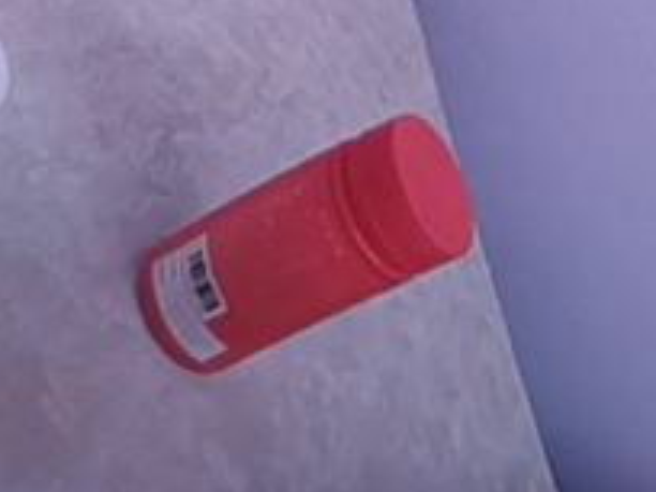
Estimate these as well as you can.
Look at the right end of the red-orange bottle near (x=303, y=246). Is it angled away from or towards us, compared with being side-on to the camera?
Towards us

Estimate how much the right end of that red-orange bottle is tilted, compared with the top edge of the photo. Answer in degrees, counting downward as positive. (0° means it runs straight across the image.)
-29

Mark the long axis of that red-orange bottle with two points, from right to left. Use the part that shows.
(x=457, y=164) and (x=153, y=335)

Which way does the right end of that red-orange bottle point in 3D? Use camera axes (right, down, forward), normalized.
x=0.79, y=-0.42, z=-0.44

